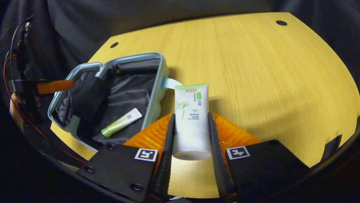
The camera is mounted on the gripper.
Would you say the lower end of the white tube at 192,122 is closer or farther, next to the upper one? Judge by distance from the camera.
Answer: closer
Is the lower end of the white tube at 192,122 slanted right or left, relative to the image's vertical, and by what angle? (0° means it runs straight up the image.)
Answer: right by 1°
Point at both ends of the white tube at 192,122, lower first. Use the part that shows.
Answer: 192,160 and 191,84
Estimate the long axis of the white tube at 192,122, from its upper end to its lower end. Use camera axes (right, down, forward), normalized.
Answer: [-0.06, 0.78, -0.63]
